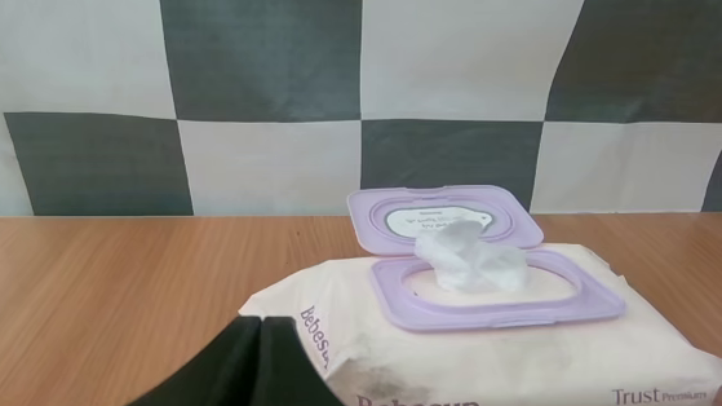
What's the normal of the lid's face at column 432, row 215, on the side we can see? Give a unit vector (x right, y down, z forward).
[-0.01, -0.85, -0.52]
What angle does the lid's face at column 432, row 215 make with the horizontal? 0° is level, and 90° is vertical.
2 deg
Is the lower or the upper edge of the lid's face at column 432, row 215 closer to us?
lower
